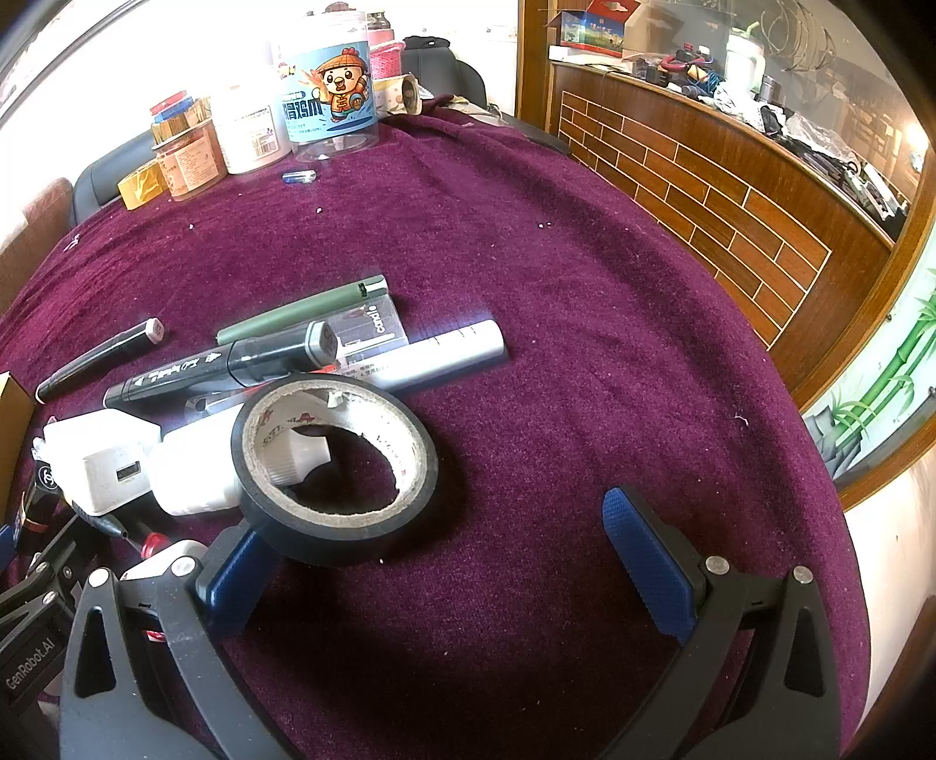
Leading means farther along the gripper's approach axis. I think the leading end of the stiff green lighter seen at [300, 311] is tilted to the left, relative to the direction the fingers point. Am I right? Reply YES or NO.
NO
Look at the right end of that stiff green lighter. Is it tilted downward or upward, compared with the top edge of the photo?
Up.
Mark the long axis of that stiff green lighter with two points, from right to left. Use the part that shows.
[386, 285] and [217, 341]
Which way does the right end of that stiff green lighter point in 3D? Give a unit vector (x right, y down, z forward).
x=0.92, y=-0.30, z=0.25
